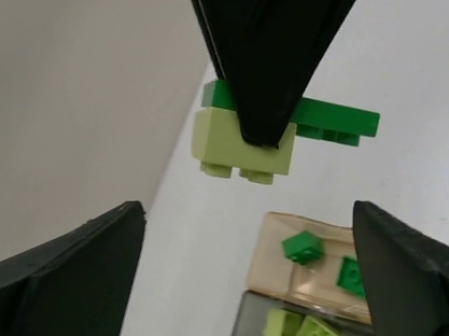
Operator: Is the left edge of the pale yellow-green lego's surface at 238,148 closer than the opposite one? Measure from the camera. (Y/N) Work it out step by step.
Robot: Normal (right, down, forward): [0.13, 0.14, -0.98]
Result: Y
